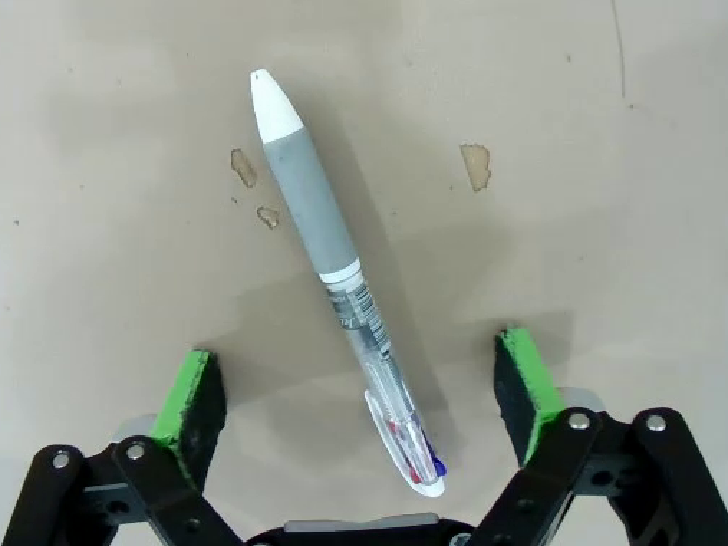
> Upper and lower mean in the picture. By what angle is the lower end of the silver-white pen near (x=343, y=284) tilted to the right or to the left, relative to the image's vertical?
22 degrees right
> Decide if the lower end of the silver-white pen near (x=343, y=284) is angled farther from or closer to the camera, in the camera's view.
Farther
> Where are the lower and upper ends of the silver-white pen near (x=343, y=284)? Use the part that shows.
(x=430, y=499) and (x=258, y=69)
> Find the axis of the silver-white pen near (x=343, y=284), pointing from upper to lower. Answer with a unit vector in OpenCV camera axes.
(0.32, 0.84, 0.44)
